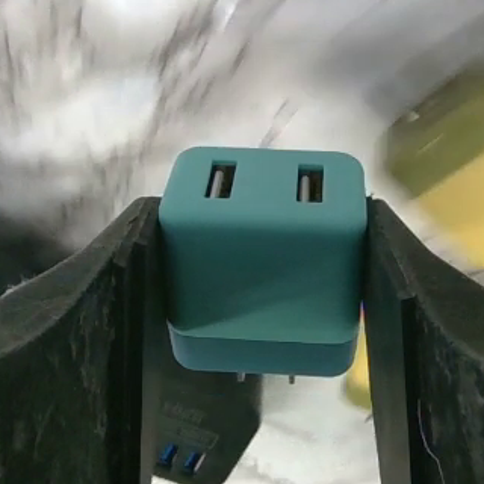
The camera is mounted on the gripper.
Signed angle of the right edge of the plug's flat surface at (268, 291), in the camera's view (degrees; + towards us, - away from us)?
4
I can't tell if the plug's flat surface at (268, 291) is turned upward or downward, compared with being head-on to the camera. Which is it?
downward
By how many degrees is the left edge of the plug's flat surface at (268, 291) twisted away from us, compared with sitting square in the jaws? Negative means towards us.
2
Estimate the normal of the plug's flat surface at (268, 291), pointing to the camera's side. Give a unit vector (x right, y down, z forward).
x=-0.09, y=0.53, z=-0.84
